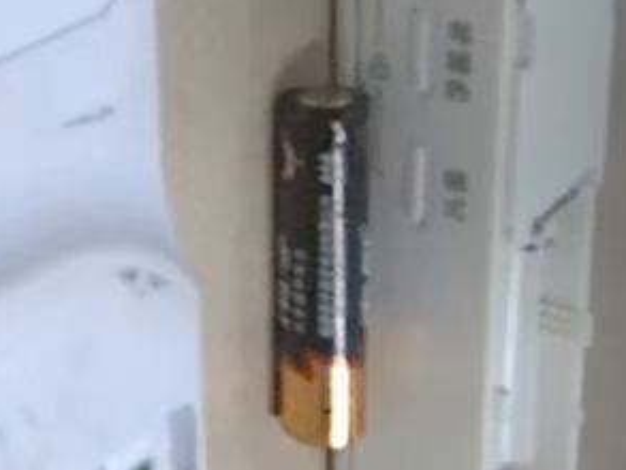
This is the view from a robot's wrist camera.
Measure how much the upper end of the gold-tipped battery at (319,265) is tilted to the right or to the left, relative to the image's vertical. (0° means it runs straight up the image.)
0°
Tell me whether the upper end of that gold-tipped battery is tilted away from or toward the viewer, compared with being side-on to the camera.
toward
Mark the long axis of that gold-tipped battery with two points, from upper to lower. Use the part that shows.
(319,86) and (319,447)
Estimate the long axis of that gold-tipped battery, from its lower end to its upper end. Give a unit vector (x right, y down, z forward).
x=0.01, y=-0.92, z=-0.40
